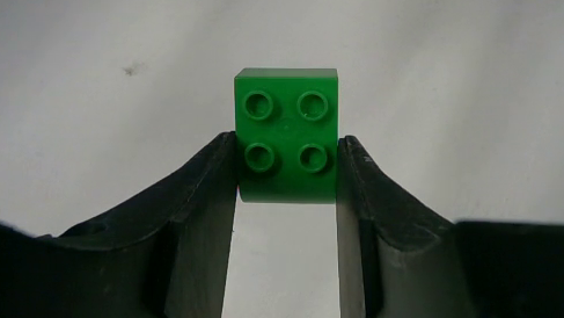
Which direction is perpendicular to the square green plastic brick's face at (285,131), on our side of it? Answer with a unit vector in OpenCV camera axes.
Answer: [-0.14, 0.28, -0.95]
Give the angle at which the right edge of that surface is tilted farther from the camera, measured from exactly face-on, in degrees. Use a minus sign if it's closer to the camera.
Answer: -8
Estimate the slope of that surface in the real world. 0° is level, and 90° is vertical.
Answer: 31 deg
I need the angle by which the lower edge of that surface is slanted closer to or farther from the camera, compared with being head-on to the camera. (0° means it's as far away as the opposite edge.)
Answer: Farther from the camera by 13 deg
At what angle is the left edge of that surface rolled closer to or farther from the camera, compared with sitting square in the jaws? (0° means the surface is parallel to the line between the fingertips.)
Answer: Farther from the camera by 6 deg
